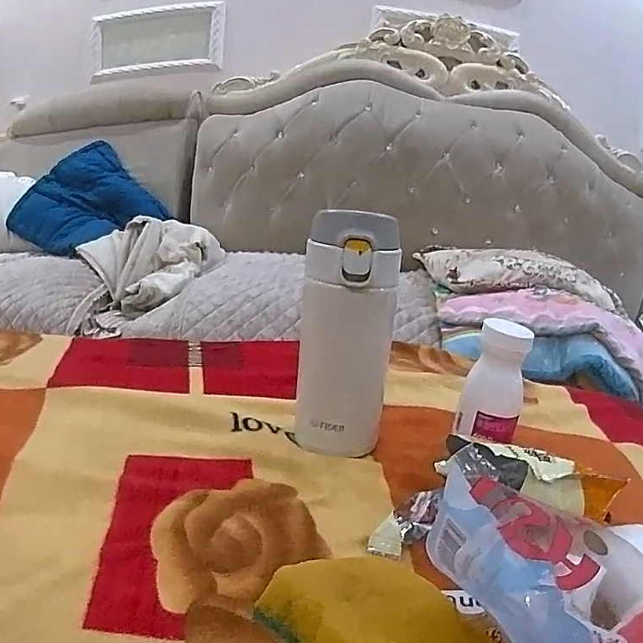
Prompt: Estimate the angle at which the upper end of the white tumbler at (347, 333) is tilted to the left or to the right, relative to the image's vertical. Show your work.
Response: Ends: upper (356, 211); lower (336, 455)
Result: Right by 5°

